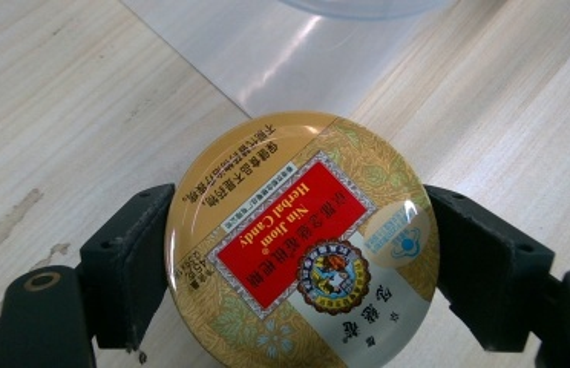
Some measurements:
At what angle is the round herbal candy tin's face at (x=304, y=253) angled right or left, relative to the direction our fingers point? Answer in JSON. {"direction": "right", "degrees": 2}
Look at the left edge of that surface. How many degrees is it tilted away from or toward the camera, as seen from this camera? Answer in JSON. {"direction": "toward", "degrees": 8}
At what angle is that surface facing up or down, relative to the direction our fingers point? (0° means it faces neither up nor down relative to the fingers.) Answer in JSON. {"direction": "up", "degrees": 27}
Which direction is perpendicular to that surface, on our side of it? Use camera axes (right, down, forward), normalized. [0.08, -0.16, -0.98]
